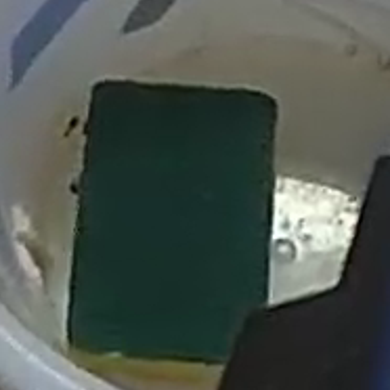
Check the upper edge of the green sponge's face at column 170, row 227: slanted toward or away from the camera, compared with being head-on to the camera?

away

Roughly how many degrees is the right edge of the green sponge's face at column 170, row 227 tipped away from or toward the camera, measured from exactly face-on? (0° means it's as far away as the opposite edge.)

toward by 4°

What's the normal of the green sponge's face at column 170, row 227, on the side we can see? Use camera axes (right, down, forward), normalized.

(-0.05, -0.32, -0.95)

